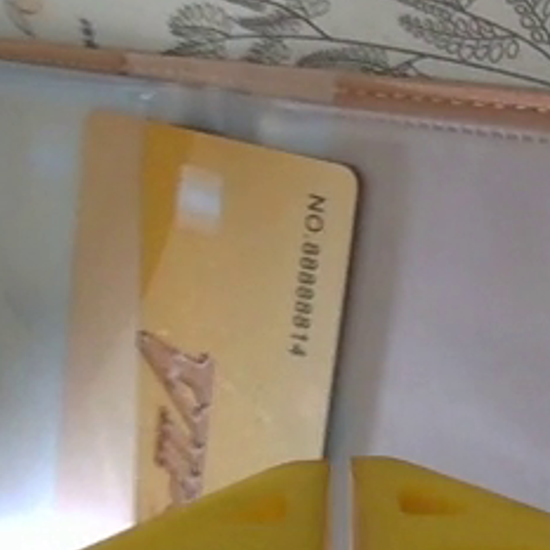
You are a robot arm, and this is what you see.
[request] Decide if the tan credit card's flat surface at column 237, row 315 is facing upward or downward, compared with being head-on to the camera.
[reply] Down.
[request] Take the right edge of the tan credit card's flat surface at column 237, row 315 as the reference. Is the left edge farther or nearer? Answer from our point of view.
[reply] Farther.
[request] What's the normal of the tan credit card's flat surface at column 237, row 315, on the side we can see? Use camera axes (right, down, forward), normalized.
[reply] x=-0.55, y=0.16, z=-0.82
